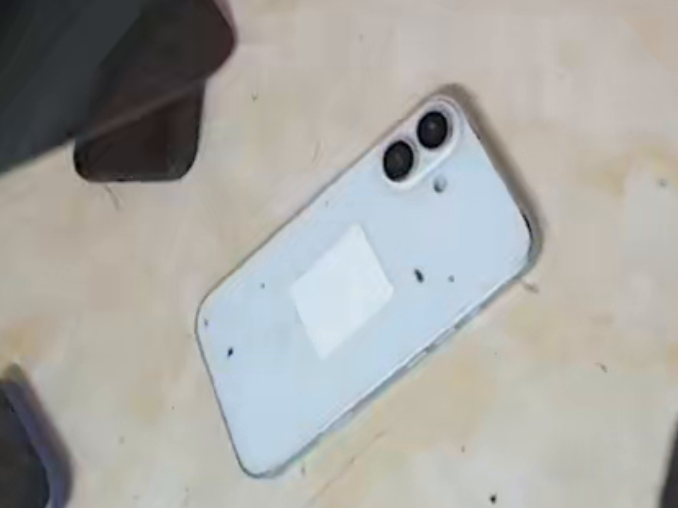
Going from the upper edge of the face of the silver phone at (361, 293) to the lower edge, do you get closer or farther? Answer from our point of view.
closer
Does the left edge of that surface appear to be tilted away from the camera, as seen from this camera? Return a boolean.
true
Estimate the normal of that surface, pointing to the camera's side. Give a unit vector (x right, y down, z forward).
x=-0.59, y=-0.15, z=-0.79
